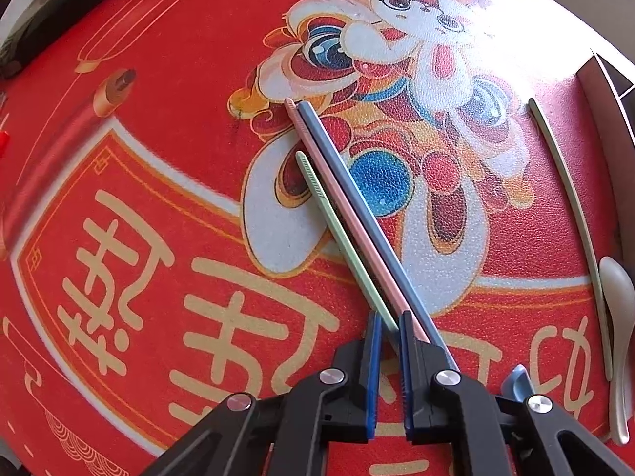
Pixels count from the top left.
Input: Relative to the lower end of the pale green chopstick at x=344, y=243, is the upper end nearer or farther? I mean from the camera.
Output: Farther
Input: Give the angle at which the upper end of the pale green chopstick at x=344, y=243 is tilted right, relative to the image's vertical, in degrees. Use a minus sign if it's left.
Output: -28
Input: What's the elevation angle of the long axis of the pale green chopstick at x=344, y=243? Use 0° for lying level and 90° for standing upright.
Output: 2 degrees
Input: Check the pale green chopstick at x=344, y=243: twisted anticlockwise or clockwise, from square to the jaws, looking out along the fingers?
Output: Anticlockwise
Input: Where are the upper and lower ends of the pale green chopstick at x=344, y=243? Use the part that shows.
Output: x=297, y=151 and x=393, y=333
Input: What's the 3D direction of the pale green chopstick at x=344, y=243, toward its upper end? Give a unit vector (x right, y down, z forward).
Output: x=-0.43, y=-0.86, z=0.28
